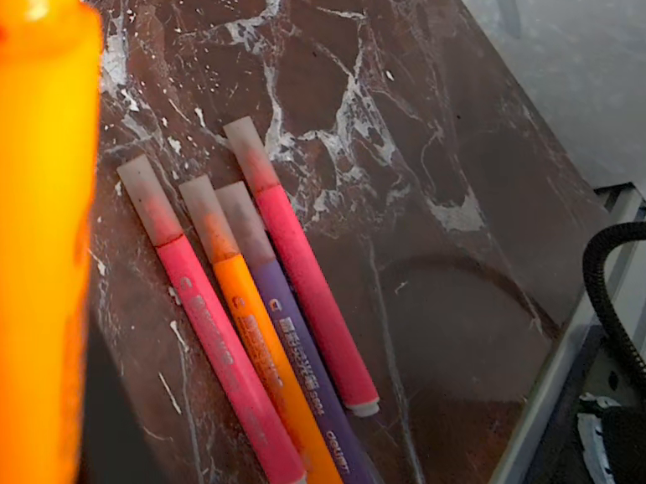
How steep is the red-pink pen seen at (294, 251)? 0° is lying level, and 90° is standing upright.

2°

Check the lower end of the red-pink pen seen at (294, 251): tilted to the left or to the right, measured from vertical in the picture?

to the right

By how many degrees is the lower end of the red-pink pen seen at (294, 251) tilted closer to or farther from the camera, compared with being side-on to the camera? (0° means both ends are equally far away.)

farther from the camera by 6°

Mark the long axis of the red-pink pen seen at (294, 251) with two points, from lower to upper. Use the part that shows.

(367, 416) and (236, 120)

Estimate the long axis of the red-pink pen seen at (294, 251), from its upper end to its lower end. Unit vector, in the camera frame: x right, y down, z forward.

(0.37, 0.93, 0.10)

